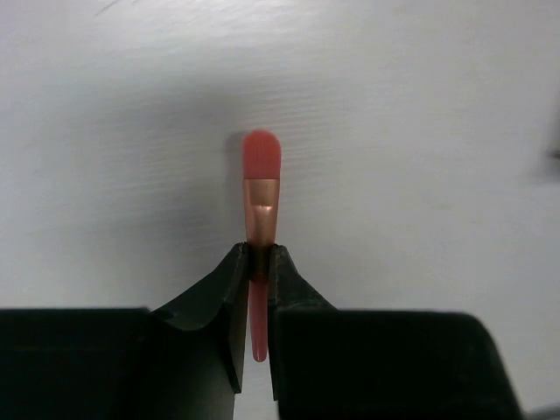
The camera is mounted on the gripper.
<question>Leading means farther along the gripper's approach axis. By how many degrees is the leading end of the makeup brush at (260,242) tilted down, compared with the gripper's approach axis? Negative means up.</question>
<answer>-59</answer>
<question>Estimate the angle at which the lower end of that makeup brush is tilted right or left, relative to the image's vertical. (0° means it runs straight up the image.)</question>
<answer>1 degree left.</answer>
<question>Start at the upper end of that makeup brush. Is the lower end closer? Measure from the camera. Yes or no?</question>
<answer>No.</answer>
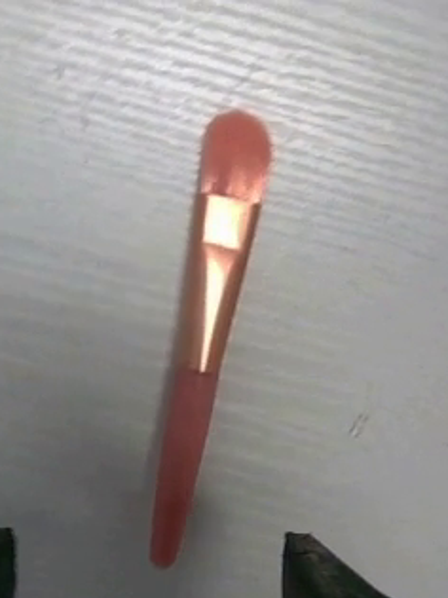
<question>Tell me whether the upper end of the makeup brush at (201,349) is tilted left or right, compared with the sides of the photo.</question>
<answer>Right.</answer>
